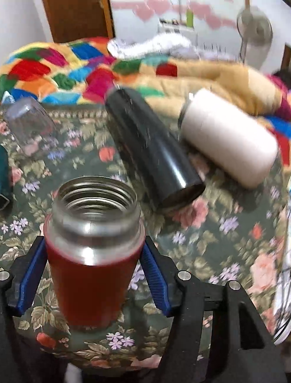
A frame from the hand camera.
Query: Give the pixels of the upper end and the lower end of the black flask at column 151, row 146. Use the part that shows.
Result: column 112, row 89 and column 183, row 207
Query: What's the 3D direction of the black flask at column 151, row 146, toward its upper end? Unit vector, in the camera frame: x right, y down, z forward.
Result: (-0.36, -0.82, 0.44)
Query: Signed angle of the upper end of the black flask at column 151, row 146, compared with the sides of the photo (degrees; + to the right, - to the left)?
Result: -31
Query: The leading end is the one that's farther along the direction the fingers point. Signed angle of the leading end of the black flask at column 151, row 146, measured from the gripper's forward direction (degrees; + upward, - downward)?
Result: 44
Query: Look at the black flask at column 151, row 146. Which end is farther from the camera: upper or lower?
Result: upper
